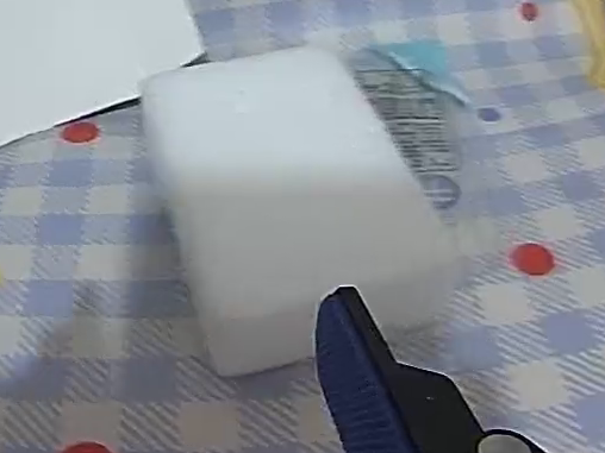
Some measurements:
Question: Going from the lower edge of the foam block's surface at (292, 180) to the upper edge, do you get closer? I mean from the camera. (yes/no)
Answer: No.

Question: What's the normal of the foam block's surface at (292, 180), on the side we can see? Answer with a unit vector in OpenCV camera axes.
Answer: x=0.02, y=-0.62, z=-0.78

